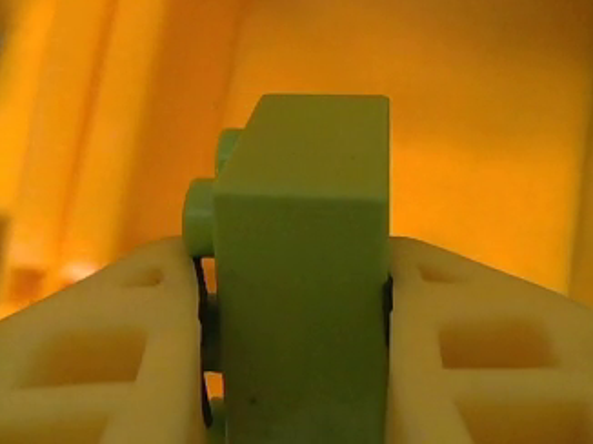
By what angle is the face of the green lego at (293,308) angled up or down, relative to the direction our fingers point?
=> Up by 12 degrees
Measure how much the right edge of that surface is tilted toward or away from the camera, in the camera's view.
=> Toward by 6 degrees
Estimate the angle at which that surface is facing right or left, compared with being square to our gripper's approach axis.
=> Left by 6 degrees
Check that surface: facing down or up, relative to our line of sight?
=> Down
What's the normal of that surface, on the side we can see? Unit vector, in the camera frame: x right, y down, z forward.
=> [-0.08, 0.50, -0.86]
